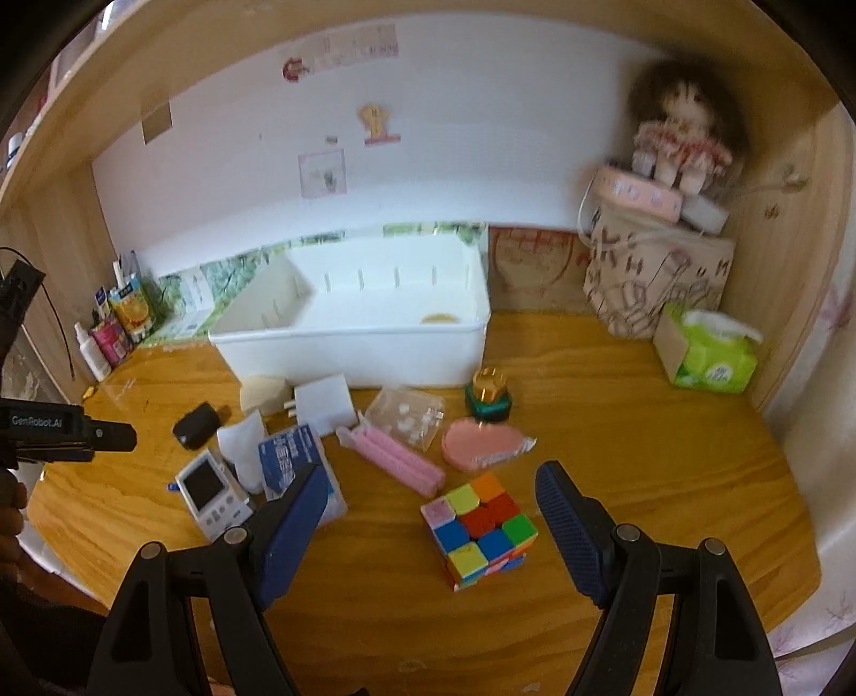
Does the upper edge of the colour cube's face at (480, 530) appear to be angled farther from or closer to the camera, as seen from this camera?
Farther.
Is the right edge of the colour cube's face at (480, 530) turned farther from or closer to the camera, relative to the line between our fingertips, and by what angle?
Closer by 4°.
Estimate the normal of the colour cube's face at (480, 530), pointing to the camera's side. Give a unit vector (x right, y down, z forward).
(-0.07, -0.80, -0.60)
